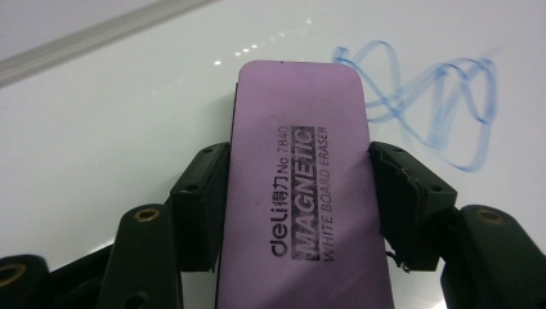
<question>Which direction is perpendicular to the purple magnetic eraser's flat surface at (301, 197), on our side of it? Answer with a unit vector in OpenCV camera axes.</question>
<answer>x=0.03, y=-0.40, z=-0.92</answer>
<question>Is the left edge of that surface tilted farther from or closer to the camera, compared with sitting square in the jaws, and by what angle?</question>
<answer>1° closer to the camera</answer>
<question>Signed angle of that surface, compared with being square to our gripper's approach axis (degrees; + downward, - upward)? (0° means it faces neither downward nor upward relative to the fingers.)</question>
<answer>-41</answer>
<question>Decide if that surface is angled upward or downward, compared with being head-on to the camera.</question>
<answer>upward</answer>
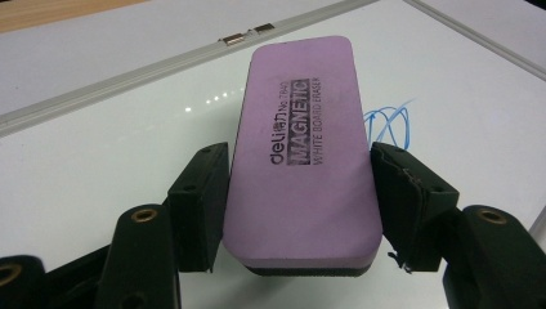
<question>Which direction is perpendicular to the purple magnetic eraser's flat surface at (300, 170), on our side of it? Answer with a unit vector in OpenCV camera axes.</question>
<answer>x=-0.11, y=-0.52, z=-0.85</answer>
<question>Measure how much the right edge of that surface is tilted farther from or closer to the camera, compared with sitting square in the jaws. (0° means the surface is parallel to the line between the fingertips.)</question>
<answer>6° closer to the camera</answer>
